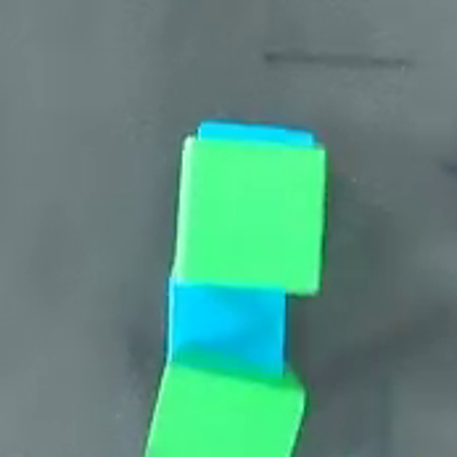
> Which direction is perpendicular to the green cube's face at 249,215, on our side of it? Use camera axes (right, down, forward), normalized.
x=0.00, y=-0.06, z=-1.00
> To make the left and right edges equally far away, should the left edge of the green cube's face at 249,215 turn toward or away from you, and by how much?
turn it 2° away from me
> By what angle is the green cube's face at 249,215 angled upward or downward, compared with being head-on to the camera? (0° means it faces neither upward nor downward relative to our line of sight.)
5° upward
